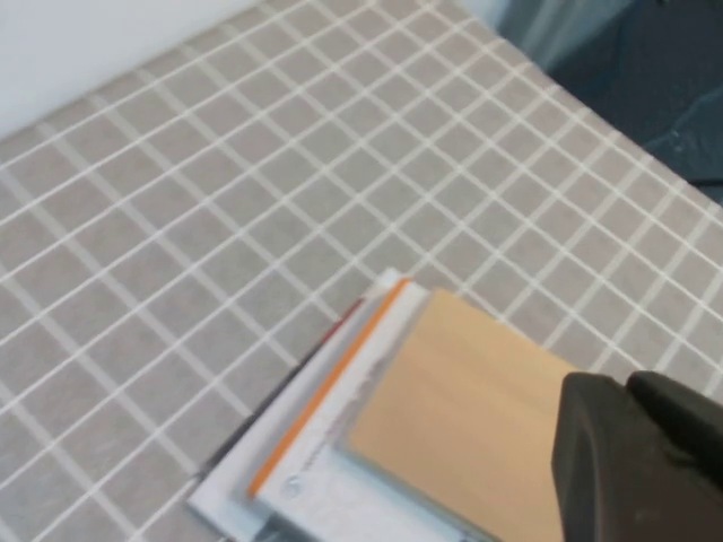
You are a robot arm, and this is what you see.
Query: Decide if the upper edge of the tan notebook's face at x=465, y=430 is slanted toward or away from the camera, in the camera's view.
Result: away
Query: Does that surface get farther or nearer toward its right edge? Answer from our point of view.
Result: farther
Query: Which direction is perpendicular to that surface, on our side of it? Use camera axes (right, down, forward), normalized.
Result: (0.18, -0.52, -0.83)
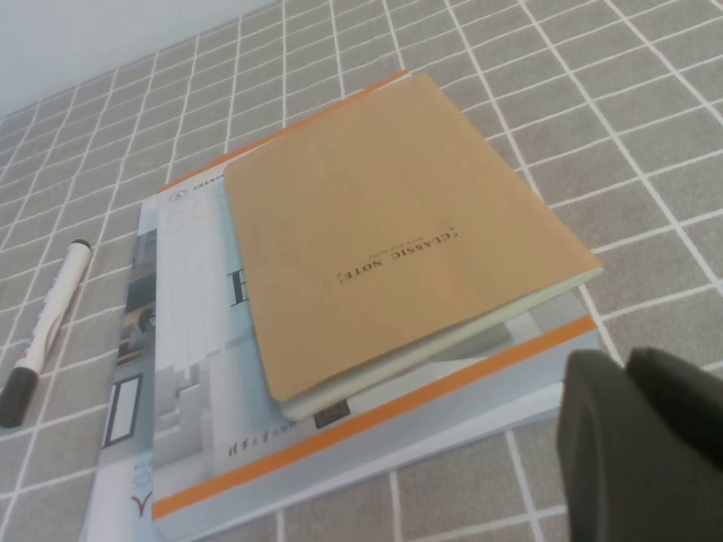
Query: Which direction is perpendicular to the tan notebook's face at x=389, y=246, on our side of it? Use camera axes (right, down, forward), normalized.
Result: (-0.37, -0.70, -0.61)
